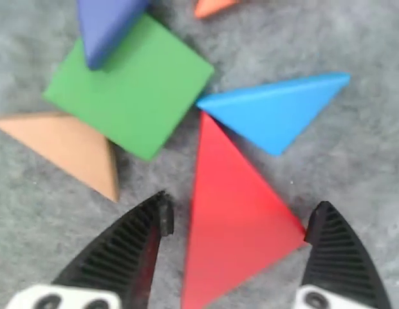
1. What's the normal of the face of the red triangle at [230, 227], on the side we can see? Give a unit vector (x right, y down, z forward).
x=0.02, y=0.42, z=-0.91
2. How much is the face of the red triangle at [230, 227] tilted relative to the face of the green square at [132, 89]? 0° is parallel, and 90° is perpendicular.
16°
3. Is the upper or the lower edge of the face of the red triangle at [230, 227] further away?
Lower
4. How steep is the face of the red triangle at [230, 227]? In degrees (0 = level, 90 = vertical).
1°
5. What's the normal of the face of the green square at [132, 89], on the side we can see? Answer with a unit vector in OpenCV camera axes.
x=0.21, y=0.22, z=-0.95
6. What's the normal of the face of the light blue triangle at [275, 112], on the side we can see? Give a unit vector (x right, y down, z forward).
x=0.03, y=0.46, z=-0.89
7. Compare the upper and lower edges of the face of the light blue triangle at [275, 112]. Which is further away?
Lower
